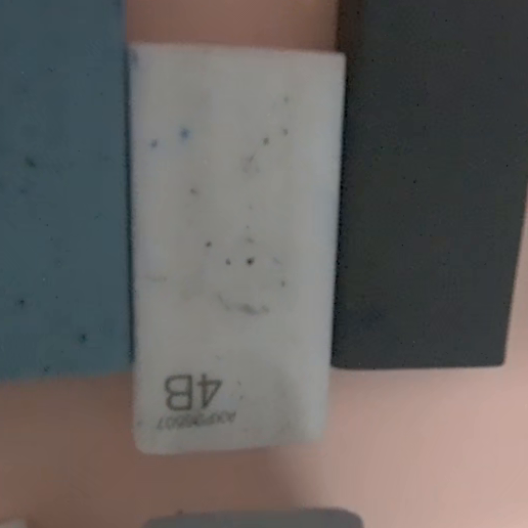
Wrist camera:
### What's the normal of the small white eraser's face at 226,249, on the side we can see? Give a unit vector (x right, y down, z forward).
(0.24, 0.20, -0.95)

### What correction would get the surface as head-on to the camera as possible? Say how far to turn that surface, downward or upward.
Turn it 11° up.

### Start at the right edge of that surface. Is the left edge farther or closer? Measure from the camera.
Closer.

